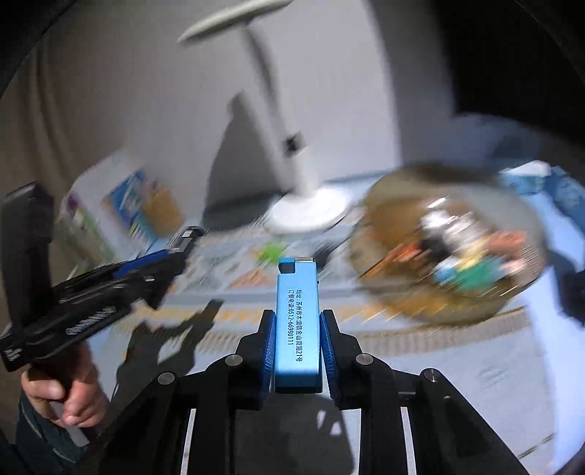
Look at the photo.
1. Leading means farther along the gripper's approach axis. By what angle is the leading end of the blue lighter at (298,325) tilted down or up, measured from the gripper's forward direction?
34° up
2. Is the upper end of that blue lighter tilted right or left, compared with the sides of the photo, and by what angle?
0°
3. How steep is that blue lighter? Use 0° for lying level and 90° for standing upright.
6°
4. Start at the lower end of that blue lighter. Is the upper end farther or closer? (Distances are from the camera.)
Farther
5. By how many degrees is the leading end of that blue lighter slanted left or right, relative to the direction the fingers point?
1° right
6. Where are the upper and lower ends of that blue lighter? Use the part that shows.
(298,258) and (297,393)
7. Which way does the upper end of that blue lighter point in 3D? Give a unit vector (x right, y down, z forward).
(0.02, -0.69, 0.73)
